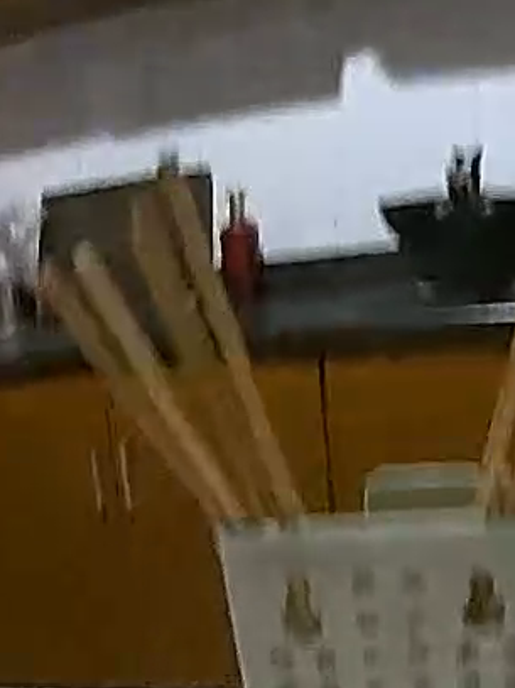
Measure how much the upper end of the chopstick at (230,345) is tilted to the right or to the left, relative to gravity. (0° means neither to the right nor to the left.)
Left by 15 degrees.
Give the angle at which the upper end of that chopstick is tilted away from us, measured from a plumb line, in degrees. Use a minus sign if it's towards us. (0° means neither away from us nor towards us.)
-4
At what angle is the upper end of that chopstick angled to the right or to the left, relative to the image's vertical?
Left by 20 degrees.
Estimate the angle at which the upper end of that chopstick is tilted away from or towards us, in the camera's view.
Towards by 8 degrees.
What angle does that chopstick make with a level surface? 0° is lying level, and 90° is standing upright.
74 degrees.
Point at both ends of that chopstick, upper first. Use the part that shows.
(171,170) and (295,519)
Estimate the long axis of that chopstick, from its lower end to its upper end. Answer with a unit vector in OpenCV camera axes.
x=-0.34, y=-0.93, z=-0.15
